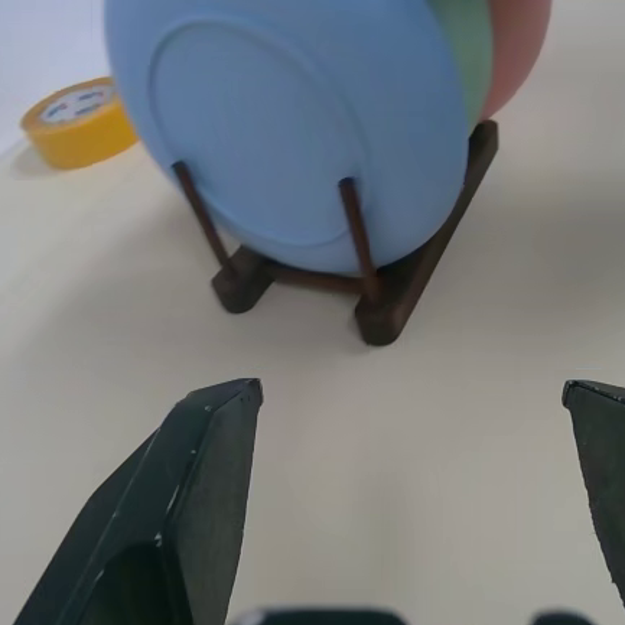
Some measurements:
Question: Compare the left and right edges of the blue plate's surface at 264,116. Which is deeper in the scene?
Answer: The left edge.

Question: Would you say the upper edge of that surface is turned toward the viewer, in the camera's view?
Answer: Yes.

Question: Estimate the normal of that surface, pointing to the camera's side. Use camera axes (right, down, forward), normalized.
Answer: x=-0.43, y=0.71, z=-0.56

